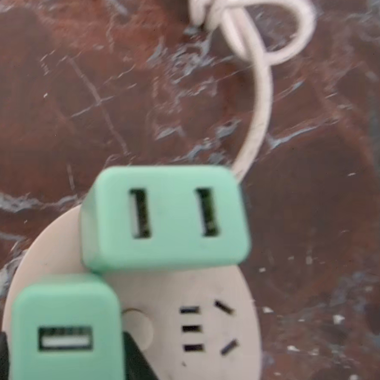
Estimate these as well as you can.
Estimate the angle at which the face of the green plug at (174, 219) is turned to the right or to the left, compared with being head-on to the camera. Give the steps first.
Normal (right, down, forward): (0.41, -0.26, -0.88)
Result: right by 22 degrees
